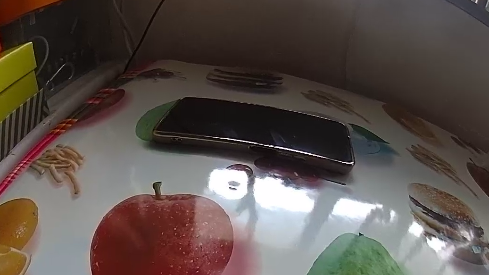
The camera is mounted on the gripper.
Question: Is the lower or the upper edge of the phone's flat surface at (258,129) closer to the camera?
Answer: the lower edge

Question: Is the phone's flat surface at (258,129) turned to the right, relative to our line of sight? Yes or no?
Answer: yes

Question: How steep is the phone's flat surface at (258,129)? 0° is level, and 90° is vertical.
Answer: 1 deg

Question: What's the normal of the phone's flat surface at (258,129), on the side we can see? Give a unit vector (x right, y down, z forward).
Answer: x=0.08, y=-0.83, z=-0.55

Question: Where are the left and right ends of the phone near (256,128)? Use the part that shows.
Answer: (154,116) and (357,153)

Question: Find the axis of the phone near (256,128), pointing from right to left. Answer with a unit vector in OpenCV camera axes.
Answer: x=-0.98, y=-0.18, z=0.12

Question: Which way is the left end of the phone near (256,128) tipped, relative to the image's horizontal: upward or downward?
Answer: upward

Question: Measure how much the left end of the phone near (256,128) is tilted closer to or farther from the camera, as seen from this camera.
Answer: farther from the camera by 5 deg

